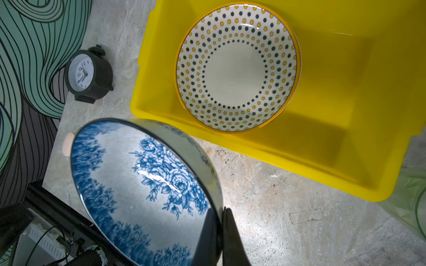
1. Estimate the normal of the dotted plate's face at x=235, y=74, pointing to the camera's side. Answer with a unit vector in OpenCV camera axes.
(-0.22, -0.02, -0.98)
